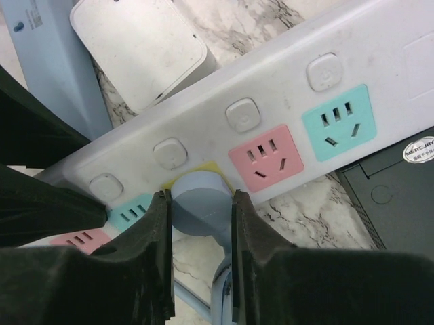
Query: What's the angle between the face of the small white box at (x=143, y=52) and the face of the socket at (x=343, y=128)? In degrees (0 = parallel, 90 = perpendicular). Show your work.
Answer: Normal (right, down, forward): (-0.24, -0.01, -0.97)
Other normal: (0.07, 0.53, -0.84)
Result: 37 deg
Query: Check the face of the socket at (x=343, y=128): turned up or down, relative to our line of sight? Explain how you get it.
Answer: Normal (right, down, forward): (0.07, 0.53, -0.84)
Result: Down
